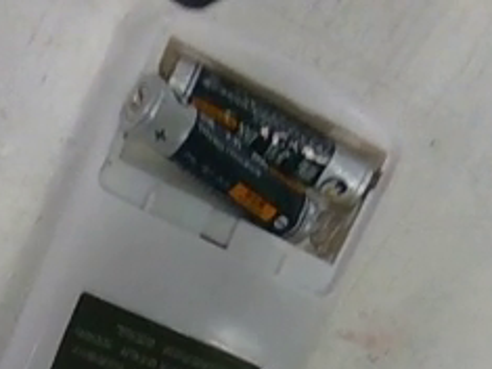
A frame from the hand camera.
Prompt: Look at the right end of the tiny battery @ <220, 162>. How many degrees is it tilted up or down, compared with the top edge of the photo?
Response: 37 degrees down.

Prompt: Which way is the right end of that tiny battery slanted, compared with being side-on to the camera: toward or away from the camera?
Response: Away.

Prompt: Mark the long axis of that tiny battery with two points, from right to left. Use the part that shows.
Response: <308, 228> and <130, 95>

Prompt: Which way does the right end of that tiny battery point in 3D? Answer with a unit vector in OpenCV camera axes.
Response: [0.79, 0.57, 0.23]

